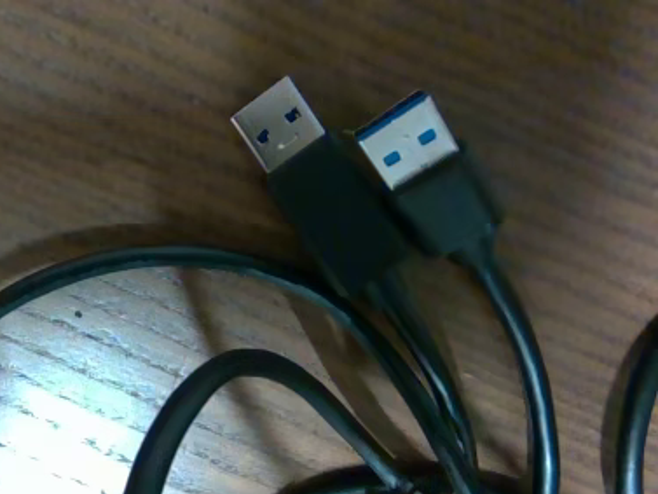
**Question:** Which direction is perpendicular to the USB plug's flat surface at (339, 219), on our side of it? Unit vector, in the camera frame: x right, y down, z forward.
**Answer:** x=0.23, y=0.23, z=-0.95

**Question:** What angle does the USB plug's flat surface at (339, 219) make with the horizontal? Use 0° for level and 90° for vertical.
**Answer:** 6 deg

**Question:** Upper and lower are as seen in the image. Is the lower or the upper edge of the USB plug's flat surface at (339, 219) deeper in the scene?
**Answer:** Lower

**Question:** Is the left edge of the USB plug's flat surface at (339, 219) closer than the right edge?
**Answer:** Yes

